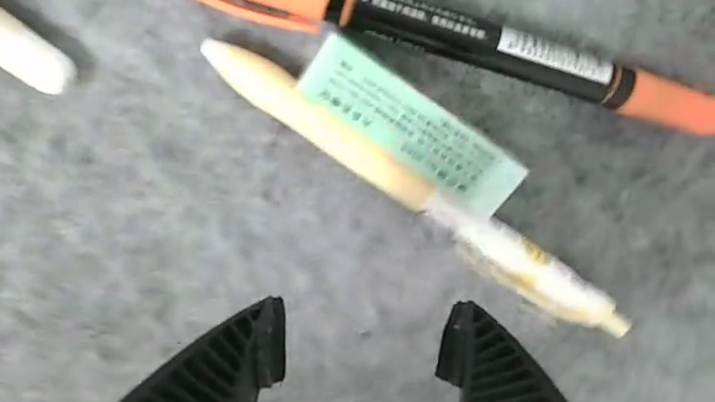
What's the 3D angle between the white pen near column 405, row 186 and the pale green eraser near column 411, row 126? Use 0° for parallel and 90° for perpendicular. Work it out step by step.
Ends: right column 621, row 338; left column 203, row 42
Axis, left to right (right, down, forward): [0.80, 0.55, 0.25]
Other ends: right column 510, row 194; left column 313, row 58
Other axis, left to right: [0.82, 0.52, 0.25]
Result: 2°
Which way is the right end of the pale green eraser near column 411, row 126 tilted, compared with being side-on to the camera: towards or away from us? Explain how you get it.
Ends: right column 510, row 194; left column 313, row 58
Axis, left to right (right, down, forward): [0.82, 0.52, 0.25]
Result: Away
